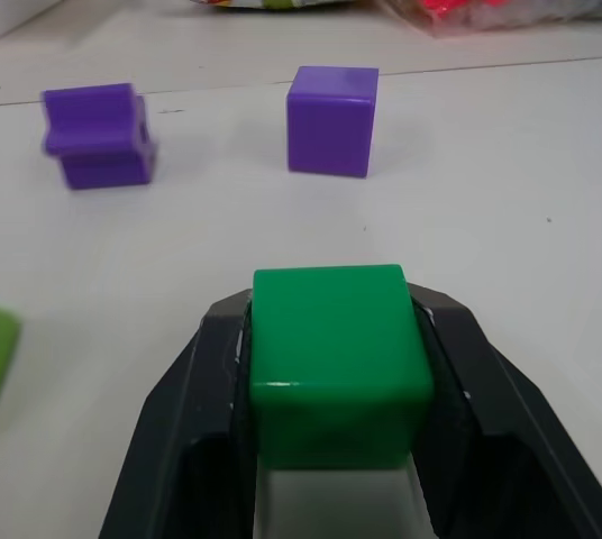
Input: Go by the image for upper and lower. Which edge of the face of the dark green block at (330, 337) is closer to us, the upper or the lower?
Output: Lower
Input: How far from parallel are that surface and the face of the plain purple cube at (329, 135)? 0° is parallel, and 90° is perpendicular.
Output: 89 degrees
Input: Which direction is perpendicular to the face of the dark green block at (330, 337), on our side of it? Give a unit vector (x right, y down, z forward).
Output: [0.00, -0.71, -0.71]
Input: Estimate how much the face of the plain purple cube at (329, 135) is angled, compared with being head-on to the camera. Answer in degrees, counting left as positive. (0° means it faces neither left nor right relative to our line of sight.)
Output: 3
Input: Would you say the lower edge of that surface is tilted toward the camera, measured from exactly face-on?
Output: No
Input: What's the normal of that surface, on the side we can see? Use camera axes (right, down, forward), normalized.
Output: [-0.10, 0.69, -0.72]
